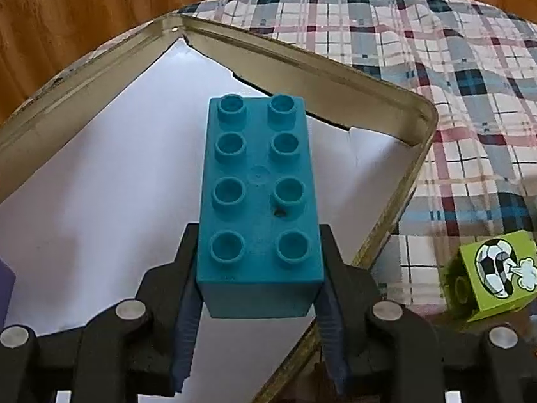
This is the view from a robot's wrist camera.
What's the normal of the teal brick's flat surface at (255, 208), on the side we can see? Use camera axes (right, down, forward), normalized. x=-0.01, y=-0.47, z=-0.88
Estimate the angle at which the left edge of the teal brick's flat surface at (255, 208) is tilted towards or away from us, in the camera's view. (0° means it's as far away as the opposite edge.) 2° away
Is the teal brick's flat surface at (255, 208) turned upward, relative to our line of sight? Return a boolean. True
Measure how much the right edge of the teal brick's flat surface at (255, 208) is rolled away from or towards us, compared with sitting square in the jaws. 2° towards
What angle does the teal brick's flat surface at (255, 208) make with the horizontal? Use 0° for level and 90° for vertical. 6°
